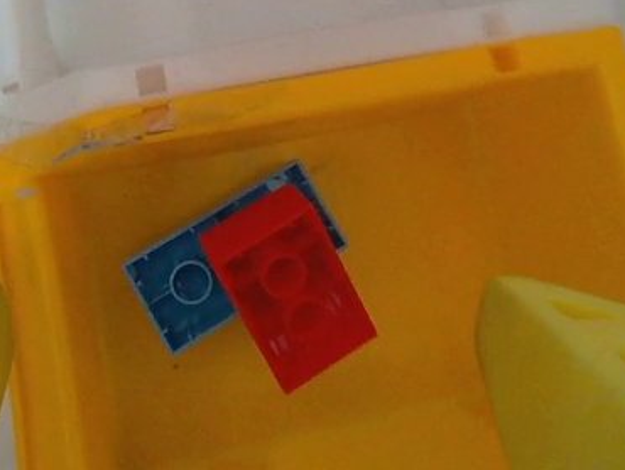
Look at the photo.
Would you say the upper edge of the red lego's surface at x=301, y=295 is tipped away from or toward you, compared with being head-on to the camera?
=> Toward me
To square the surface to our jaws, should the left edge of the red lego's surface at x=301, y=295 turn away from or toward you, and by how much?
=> Turn it away from me by 11°
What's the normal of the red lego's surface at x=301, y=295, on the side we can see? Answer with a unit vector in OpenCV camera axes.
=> x=0.30, y=0.28, z=-0.91
